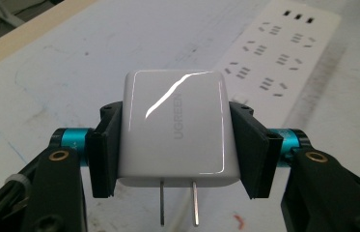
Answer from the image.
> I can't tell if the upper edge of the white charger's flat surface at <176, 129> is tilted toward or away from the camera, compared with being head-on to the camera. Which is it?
Away from the camera
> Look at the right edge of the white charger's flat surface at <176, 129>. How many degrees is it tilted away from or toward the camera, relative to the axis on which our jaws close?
Toward the camera by 2°
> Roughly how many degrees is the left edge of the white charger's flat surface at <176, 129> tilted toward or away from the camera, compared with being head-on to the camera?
Toward the camera by 3°
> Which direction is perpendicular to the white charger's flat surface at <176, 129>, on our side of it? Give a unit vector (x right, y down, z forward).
x=0.07, y=-0.42, z=-0.90
